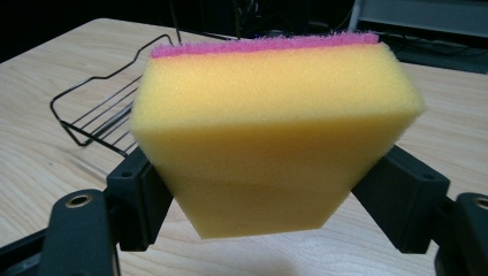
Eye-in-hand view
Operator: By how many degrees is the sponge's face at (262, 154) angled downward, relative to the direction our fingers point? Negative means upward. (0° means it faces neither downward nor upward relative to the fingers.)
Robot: 38
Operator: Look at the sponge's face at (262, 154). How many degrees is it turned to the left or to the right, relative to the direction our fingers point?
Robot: 4 degrees to the right
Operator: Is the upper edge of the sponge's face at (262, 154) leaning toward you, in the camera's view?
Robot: yes
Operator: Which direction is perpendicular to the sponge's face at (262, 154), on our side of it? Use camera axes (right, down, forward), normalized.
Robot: (0.06, 0.82, -0.56)
